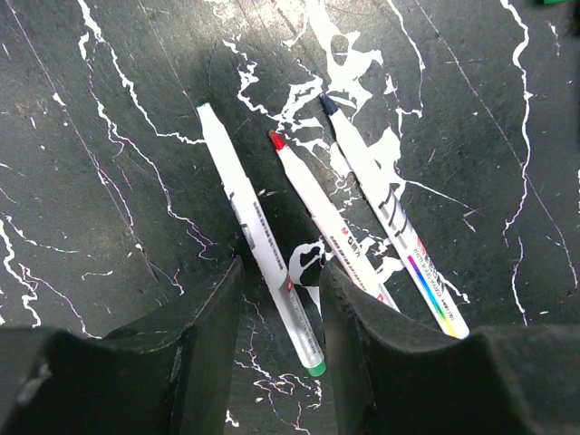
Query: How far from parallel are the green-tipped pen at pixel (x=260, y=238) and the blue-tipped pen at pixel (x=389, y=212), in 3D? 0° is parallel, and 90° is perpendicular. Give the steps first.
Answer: Ends: upper (x=202, y=103); lower (x=319, y=375)
Axis, lower to upper (right, down, forward): x=-0.34, y=-0.87, z=-0.35
Other ends: upper (x=322, y=95); lower (x=461, y=339)
Other axis, lower to upper: x=-0.54, y=-0.78, z=-0.32
Result: 13 deg.
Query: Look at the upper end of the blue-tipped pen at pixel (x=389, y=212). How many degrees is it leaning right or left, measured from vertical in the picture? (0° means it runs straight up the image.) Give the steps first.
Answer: Ends: upper (x=322, y=95); lower (x=461, y=339)
Result: 30 deg left.
